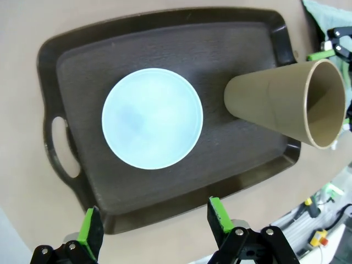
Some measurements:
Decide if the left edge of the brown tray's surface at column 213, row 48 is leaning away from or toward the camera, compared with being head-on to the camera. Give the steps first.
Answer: Normal (right, down, forward): x=0.26, y=0.19, z=-0.95
Result: toward
